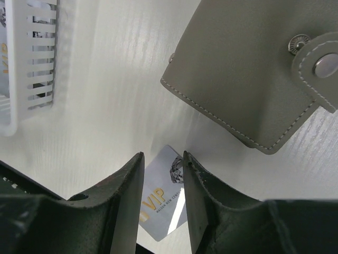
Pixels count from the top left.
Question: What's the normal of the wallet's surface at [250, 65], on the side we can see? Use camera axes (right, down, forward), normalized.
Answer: x=-0.40, y=0.30, z=-0.87

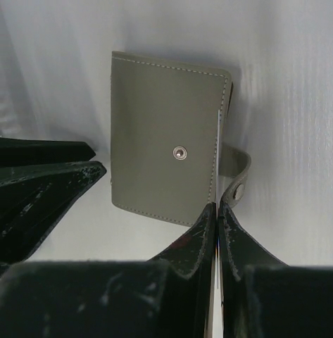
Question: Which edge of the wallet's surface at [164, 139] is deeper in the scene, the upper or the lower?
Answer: the lower edge

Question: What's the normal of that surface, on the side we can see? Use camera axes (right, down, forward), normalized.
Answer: x=-0.42, y=0.36, z=-0.84

